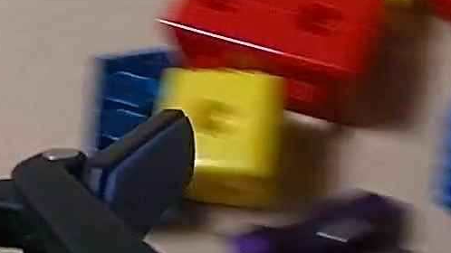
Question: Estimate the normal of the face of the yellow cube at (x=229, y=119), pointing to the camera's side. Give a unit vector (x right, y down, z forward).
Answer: [-0.18, -0.43, -0.89]

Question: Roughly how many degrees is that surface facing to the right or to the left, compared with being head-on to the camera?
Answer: left by 11°

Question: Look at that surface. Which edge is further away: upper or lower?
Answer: upper

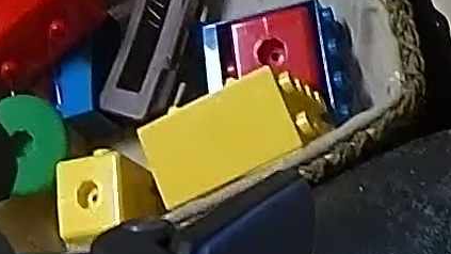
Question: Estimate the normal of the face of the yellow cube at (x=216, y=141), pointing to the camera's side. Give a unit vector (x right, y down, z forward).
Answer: [-0.35, -0.12, -0.93]

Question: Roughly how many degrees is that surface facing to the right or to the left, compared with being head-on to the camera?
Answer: left by 21°

